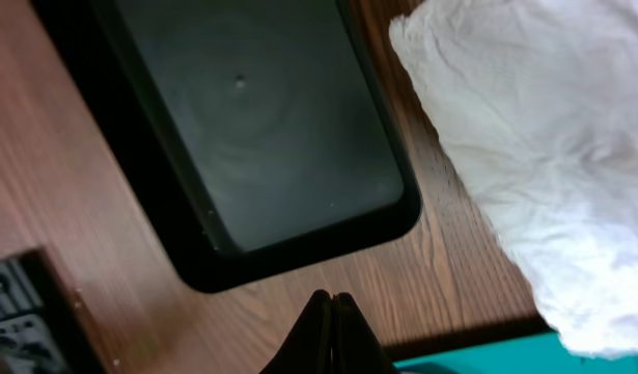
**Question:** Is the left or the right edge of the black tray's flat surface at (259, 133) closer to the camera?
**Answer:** Right

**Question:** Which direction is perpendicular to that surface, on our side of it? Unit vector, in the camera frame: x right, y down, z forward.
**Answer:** x=-0.20, y=0.26, z=-0.94

